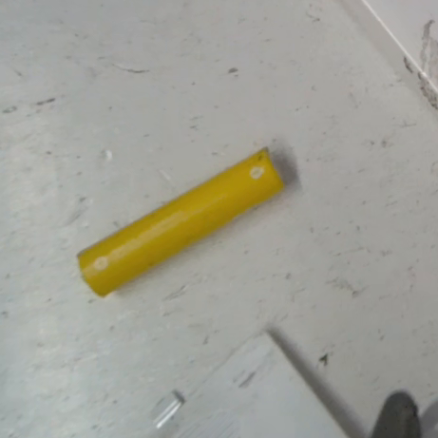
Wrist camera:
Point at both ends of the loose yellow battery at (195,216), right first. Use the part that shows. (291,158) and (85,282)
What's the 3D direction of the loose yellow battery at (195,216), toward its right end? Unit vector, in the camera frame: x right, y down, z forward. (0.87, -0.48, -0.11)
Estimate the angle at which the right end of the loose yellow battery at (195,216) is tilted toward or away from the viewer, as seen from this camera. 8 degrees toward the viewer
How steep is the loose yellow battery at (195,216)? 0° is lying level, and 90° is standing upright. 1 degree
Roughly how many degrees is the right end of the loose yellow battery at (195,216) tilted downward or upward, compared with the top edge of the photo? 31 degrees upward
